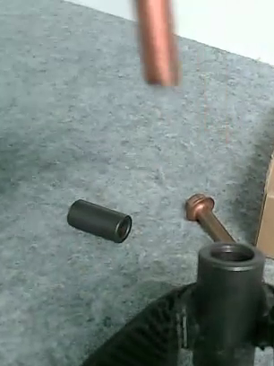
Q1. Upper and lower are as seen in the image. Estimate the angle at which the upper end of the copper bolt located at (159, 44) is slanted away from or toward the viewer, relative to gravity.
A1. Away by 27 degrees.

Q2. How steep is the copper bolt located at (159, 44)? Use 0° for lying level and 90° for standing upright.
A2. 63 degrees.

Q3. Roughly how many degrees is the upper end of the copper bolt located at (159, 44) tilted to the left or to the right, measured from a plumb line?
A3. Left by 4 degrees.

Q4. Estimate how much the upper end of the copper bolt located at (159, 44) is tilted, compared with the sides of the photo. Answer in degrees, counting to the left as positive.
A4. 6

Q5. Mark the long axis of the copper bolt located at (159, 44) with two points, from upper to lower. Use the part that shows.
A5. (154, 0) and (163, 85)

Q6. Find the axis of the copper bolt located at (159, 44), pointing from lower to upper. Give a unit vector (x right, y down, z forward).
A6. x=-0.11, y=-0.97, z=-0.22

